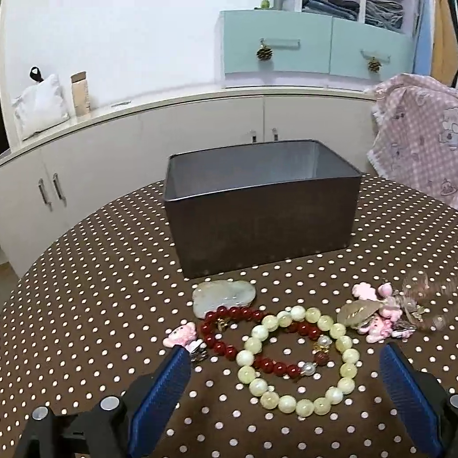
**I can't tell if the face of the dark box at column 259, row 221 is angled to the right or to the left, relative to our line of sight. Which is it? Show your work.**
Normal (right, down, forward): x=0.17, y=0.55, z=-0.82
Result: to the right

